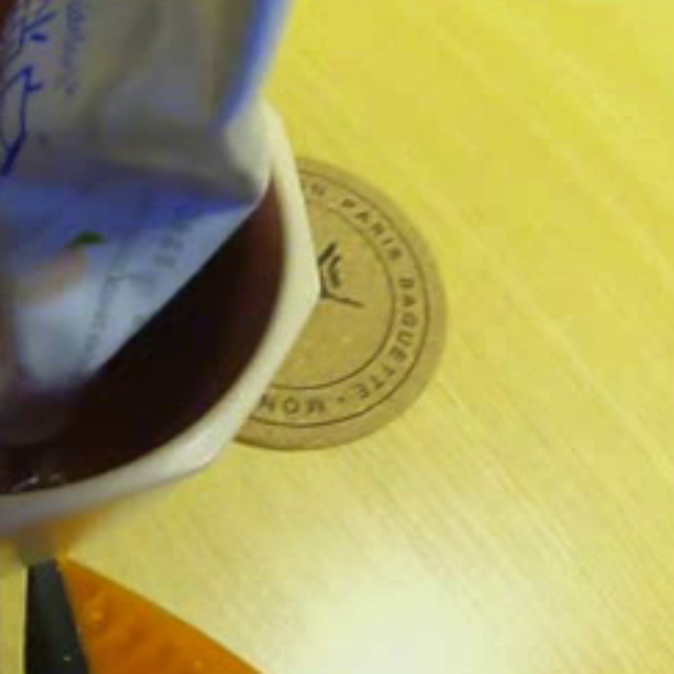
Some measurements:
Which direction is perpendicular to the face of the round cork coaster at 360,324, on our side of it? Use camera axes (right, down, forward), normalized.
(0.38, -0.36, -0.85)
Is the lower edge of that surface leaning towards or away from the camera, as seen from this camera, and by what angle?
Towards by 24°.
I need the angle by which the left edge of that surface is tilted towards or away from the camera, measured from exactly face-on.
Towards by 25°.
